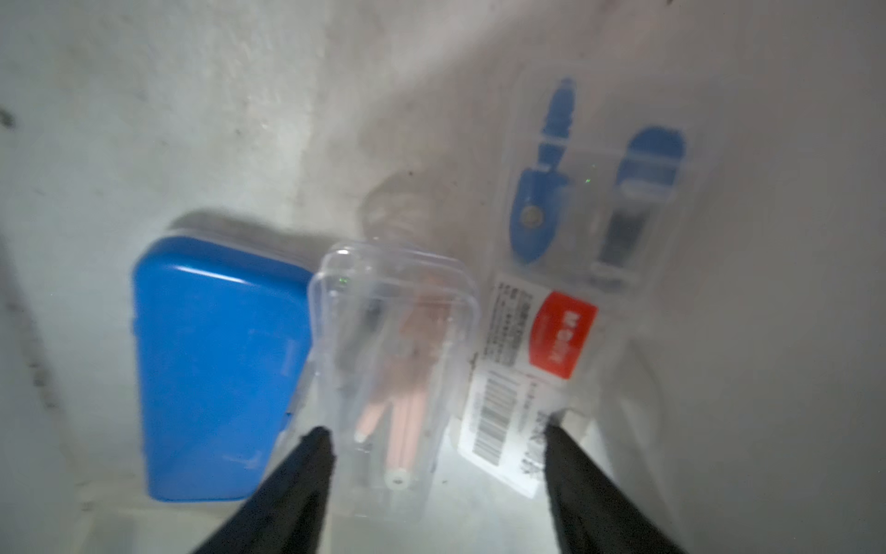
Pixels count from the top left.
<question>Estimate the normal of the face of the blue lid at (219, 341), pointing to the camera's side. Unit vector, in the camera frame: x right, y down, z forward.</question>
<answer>x=0.14, y=0.59, z=-0.80</answer>
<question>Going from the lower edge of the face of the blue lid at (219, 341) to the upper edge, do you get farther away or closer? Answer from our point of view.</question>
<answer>closer</answer>
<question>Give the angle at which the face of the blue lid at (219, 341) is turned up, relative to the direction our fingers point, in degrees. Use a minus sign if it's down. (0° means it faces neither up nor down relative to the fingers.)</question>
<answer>-9</answer>
